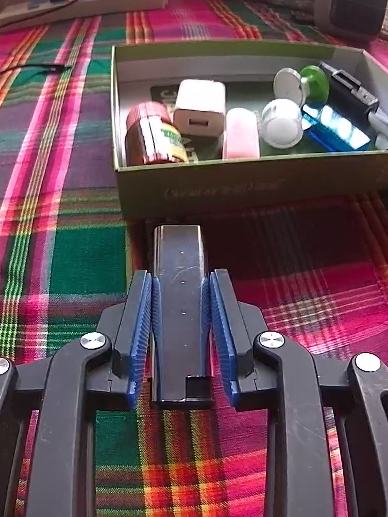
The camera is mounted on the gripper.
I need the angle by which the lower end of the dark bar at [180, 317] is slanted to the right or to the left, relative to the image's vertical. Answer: 2° to the right.
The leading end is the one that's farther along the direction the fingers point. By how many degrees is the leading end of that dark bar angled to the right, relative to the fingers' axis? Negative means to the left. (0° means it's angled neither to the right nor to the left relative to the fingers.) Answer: -1
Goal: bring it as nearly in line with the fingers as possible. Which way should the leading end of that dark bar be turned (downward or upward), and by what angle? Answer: Turn it 30° downward.
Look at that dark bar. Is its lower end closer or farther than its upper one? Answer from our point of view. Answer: Closer.
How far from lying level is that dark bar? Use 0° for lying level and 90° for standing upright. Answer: 5°.
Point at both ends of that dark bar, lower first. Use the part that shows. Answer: [183, 409] and [178, 224]
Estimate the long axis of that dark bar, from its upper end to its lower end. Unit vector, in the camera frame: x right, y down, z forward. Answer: [0.05, 0.83, -0.55]
